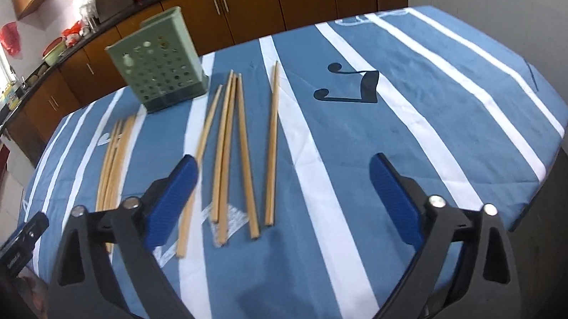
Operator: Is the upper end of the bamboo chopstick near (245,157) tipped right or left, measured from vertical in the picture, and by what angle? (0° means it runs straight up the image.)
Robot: left by 6°
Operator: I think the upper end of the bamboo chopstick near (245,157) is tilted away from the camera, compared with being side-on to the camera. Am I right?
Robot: yes
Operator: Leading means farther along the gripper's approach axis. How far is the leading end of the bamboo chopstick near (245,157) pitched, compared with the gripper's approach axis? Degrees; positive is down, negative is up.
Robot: -23
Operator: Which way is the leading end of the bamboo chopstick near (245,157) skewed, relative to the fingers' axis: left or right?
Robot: left
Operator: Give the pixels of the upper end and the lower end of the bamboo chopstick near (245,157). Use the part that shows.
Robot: (239,73) and (255,238)
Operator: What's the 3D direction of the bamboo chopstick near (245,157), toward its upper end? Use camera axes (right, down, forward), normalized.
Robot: [-0.19, -0.79, 0.58]
